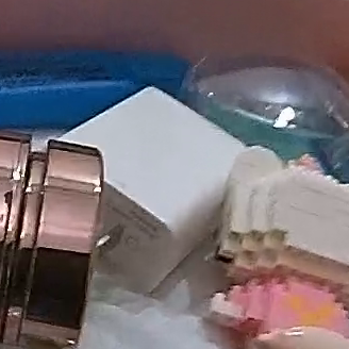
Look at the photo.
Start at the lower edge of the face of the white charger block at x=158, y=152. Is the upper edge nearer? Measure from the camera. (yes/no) no
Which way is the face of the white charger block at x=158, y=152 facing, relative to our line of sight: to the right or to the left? to the right
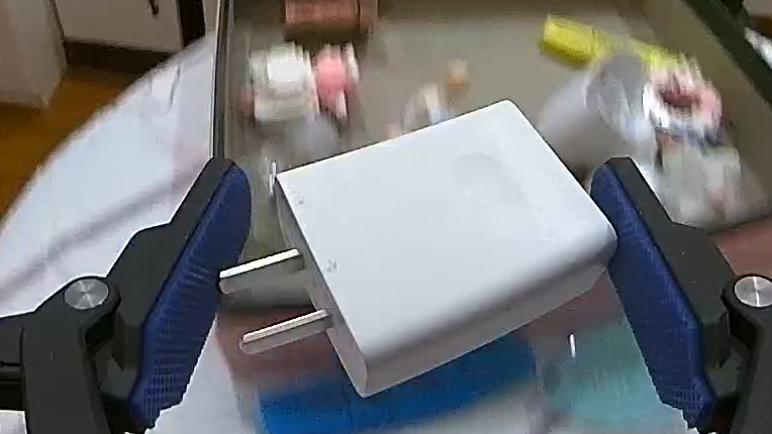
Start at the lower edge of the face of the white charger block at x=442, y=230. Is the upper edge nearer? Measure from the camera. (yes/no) no
